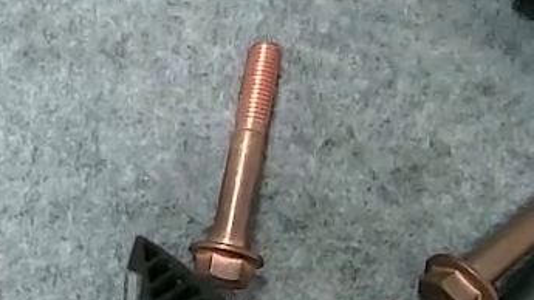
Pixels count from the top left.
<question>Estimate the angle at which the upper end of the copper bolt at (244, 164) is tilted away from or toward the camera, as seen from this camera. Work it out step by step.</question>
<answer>Ends: upper (267, 42); lower (221, 285)
Axis, lower to upper (right, down, forward): (0.15, -0.91, 0.38)
Result: Away by 21°</answer>
